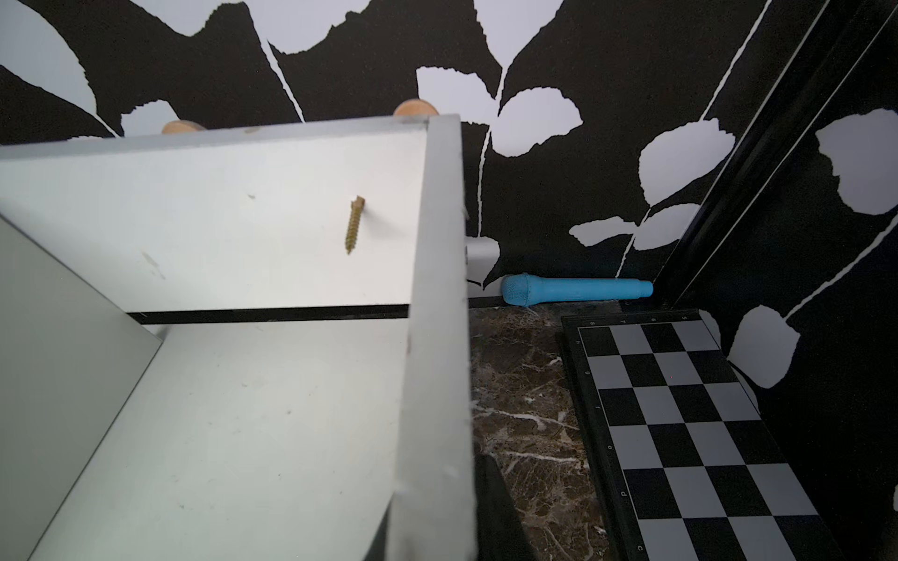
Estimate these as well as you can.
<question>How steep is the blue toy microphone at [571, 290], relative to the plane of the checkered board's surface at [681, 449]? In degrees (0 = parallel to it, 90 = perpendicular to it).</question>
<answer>8 degrees.</answer>
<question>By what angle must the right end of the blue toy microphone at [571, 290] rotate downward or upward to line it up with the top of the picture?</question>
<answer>0 degrees.</answer>
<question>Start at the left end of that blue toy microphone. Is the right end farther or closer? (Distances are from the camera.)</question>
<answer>Farther.</answer>
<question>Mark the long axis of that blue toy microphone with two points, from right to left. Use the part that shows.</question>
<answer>[653, 289] and [501, 290]</answer>
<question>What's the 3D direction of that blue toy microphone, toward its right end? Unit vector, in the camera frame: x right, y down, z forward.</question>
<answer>[1.00, -0.01, 0.10]</answer>
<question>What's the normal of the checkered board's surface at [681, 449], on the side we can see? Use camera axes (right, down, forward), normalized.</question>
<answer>[-0.07, -0.65, -0.76]</answer>
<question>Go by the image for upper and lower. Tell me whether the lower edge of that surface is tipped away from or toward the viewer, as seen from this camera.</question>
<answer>Toward the viewer.</answer>
